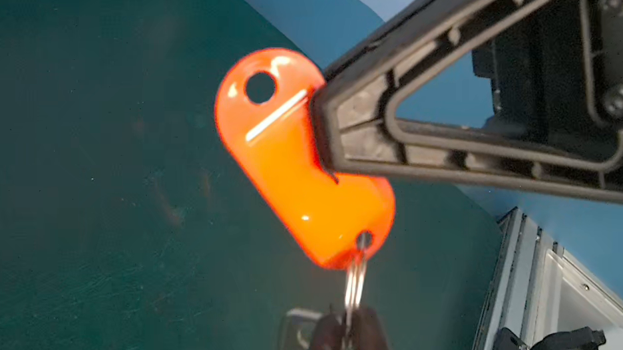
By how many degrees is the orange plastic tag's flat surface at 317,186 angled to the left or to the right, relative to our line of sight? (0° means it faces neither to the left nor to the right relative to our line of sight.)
right by 14°
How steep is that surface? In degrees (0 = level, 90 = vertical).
54°
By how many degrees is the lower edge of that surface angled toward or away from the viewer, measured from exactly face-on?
away by 20°
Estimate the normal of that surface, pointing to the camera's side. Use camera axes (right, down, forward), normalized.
x=0.21, y=0.32, z=-0.93
